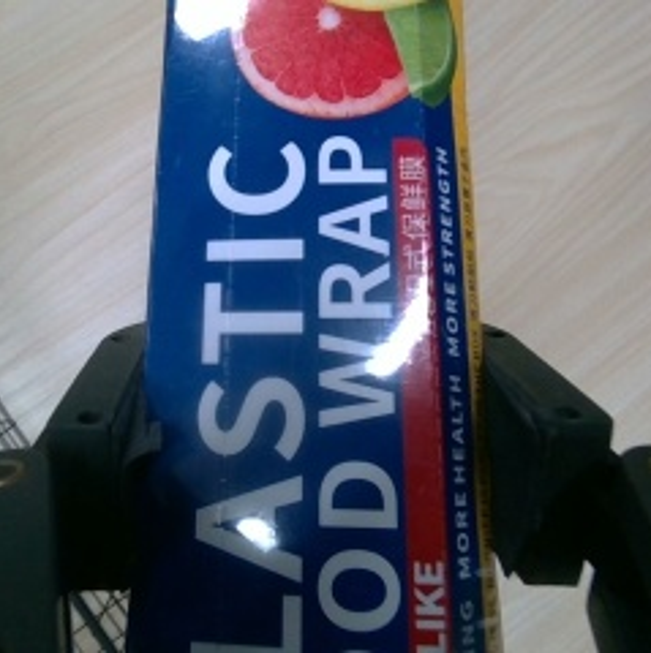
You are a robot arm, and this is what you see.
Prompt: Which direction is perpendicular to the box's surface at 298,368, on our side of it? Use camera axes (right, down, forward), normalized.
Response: [0.02, -0.25, -0.97]

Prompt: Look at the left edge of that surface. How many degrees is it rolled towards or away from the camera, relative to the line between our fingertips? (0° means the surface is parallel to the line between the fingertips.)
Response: away from the camera by 7 deg

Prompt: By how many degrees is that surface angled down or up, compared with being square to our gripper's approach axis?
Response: up by 32 deg

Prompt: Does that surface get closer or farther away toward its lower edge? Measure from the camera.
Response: closer

